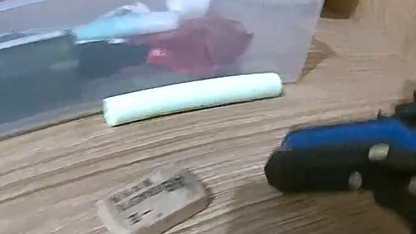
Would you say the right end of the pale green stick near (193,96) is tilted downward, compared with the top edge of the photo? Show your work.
Ends: right (283,83); left (103,114)
Result: nope
